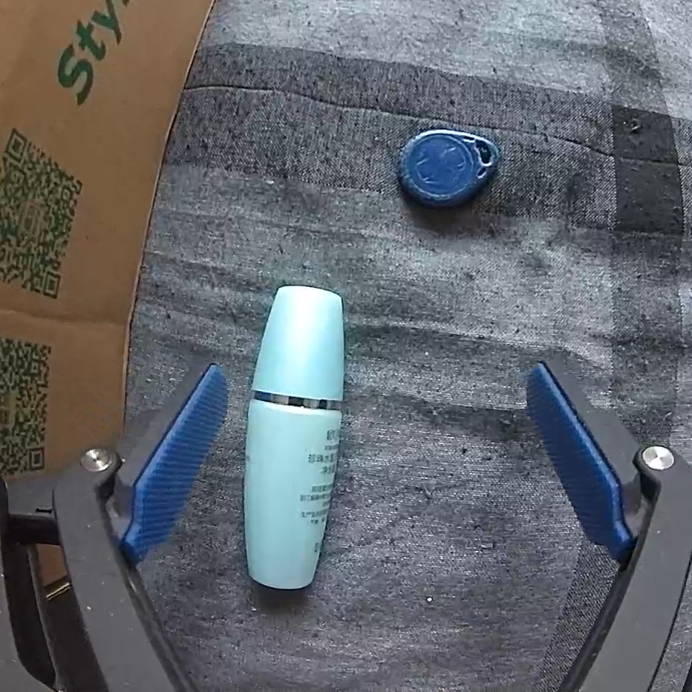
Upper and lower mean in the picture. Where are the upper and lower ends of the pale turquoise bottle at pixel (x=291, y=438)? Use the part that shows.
(x=308, y=287) and (x=279, y=588)
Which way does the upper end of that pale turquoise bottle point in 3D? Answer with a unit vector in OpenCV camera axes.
(0.11, -0.99, 0.09)
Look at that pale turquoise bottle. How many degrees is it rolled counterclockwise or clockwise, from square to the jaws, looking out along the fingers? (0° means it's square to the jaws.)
CW by 6°
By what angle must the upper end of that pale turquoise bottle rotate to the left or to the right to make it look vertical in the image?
turn it left by 6°
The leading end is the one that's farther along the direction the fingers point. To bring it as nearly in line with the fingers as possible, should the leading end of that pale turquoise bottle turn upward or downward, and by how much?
turn it down by 56°
